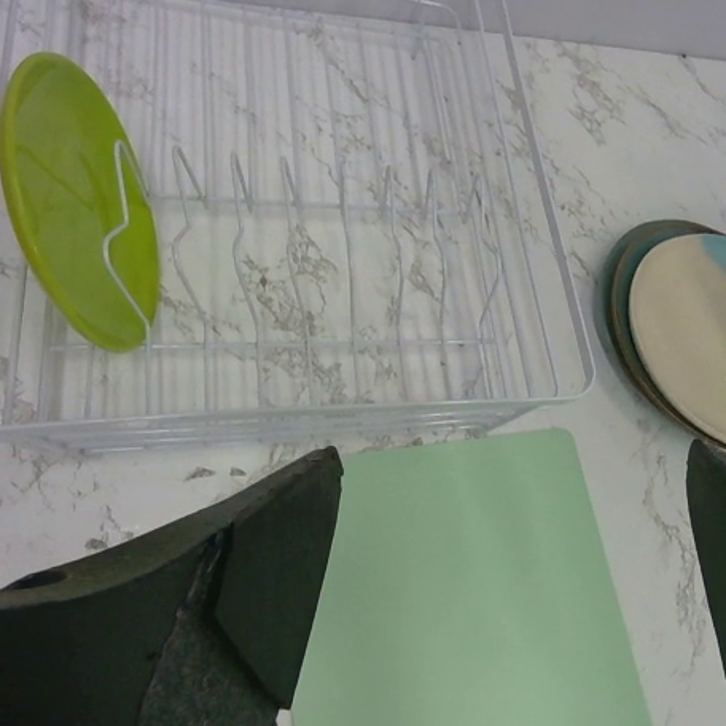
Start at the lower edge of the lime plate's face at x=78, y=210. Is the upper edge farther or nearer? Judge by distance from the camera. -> farther
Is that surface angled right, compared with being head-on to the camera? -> yes
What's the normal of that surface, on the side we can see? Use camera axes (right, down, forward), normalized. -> (0.99, -0.13, -0.11)
